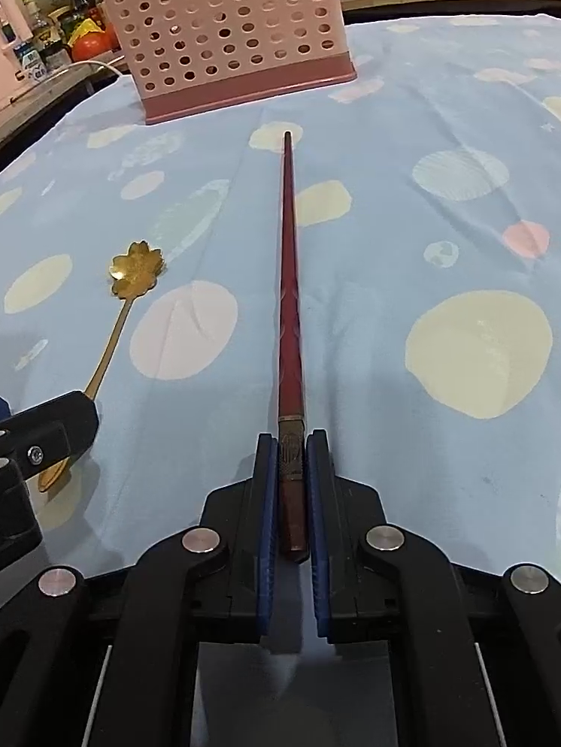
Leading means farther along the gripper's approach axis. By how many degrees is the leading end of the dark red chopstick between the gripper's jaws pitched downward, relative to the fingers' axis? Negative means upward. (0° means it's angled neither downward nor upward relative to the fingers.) -31
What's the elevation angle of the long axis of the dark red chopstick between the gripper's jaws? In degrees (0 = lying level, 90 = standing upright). 2 deg
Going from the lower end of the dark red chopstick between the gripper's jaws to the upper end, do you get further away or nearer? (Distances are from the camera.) further away
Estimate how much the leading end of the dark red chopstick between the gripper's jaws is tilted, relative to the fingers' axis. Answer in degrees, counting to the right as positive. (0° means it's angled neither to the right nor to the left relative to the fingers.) -1
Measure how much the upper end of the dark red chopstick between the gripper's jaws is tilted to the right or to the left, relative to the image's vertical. to the left by 1 deg
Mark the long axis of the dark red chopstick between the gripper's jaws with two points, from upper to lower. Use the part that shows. (287, 133) and (294, 561)
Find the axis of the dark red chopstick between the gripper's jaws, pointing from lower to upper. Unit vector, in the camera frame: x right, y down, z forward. (0.00, -0.77, 0.64)
